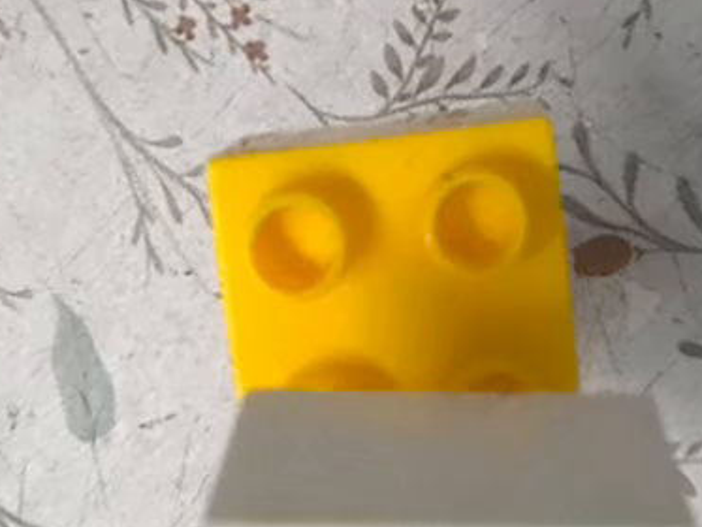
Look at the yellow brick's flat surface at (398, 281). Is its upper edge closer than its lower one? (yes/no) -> Yes.
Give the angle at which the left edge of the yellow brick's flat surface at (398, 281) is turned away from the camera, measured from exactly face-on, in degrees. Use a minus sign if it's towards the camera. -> 6
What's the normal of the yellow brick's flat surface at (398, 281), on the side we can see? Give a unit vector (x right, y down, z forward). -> (-0.13, 0.16, -0.98)
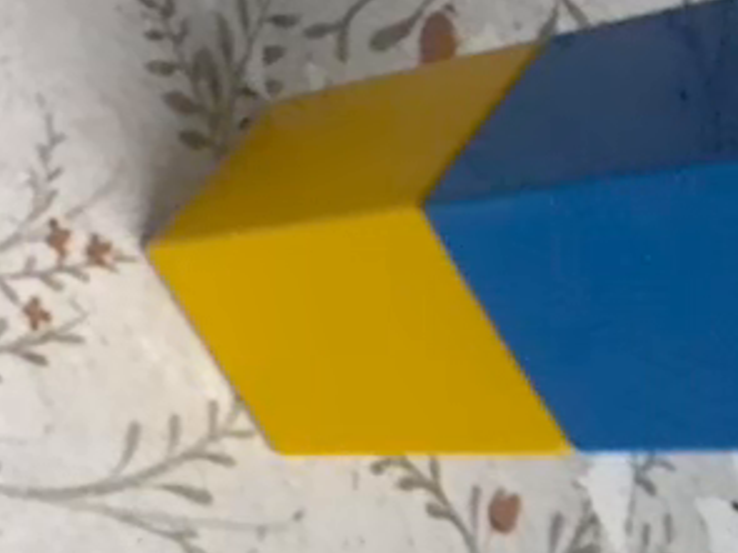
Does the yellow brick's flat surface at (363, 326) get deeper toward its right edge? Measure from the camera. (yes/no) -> No.
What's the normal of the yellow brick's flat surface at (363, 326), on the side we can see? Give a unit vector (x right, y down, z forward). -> (-0.38, 0.61, -0.70)
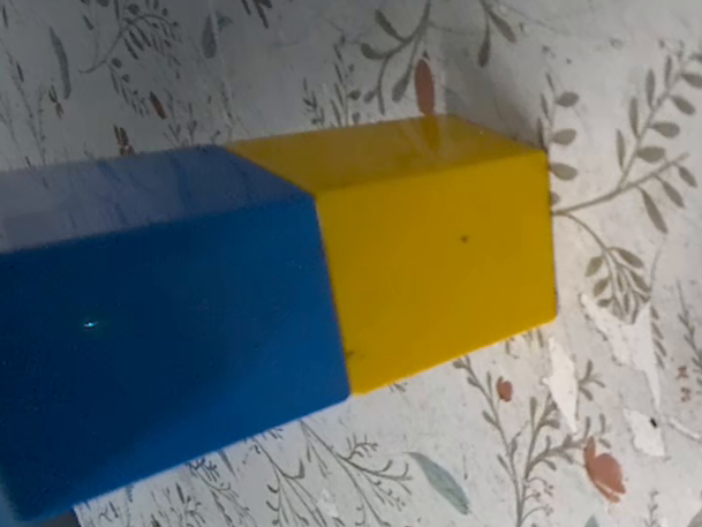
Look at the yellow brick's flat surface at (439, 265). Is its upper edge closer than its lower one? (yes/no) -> Yes.
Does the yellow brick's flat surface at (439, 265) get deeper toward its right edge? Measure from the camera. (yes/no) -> Yes.
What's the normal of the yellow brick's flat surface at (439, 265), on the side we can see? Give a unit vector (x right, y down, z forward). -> (0.40, 0.28, -0.87)
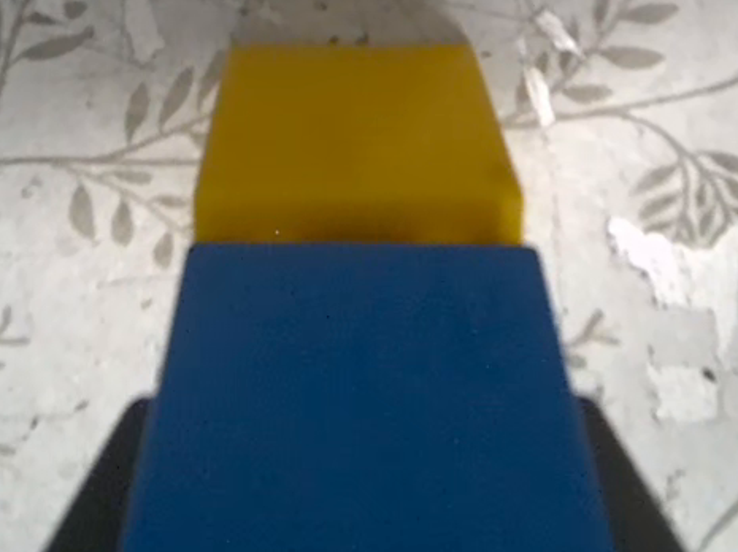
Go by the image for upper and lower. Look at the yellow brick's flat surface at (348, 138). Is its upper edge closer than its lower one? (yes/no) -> No.
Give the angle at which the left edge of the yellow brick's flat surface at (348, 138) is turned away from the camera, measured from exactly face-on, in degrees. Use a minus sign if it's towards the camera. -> 4
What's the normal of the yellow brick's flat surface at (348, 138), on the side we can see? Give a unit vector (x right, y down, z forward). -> (-0.03, -0.82, -0.57)
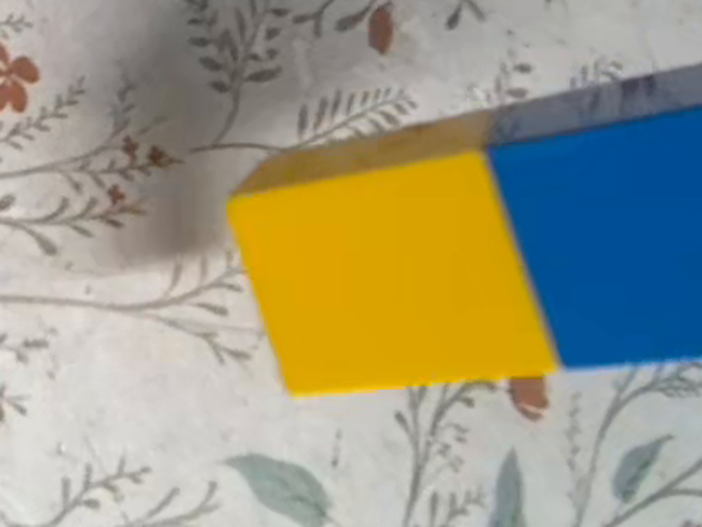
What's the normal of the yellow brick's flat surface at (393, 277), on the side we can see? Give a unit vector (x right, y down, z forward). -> (-0.27, 0.31, -0.91)
